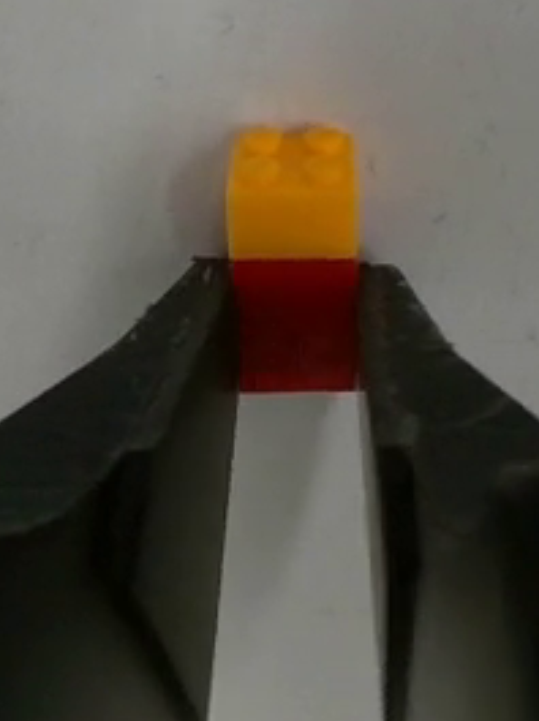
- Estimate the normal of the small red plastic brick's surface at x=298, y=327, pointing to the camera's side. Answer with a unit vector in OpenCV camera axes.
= x=0.01, y=0.56, z=-0.83
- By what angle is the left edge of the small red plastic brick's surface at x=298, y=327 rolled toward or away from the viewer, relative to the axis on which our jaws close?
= 3° toward
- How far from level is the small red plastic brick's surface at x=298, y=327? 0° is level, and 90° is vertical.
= 2°
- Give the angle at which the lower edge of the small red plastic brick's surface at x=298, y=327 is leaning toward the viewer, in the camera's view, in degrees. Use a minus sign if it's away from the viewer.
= -33
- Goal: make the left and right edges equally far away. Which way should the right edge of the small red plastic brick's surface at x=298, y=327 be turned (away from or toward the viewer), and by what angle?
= Turn it 2° toward the viewer
